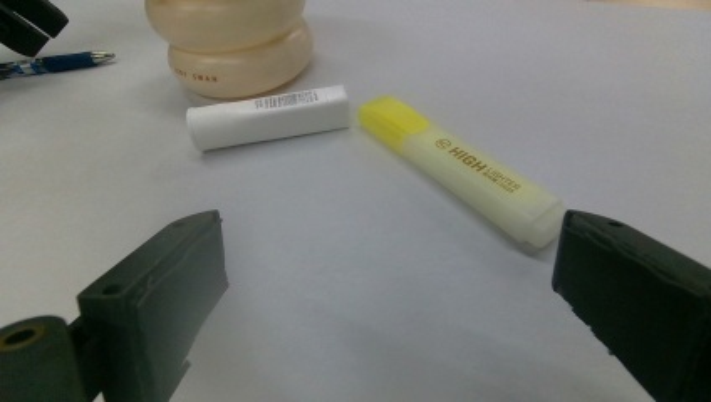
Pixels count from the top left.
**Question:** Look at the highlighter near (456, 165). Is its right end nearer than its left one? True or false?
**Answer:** True

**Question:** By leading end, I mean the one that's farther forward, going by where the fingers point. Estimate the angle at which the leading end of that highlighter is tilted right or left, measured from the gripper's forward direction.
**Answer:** 37° left

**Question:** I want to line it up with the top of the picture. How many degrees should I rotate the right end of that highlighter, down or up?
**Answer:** Turn it 34° up

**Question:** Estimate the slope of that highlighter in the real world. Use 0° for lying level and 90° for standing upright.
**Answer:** 0°

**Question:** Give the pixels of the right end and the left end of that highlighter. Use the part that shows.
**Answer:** (557, 235) and (363, 102)

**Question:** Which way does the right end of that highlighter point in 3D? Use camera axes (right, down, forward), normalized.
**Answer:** x=0.57, y=0.56, z=-0.60

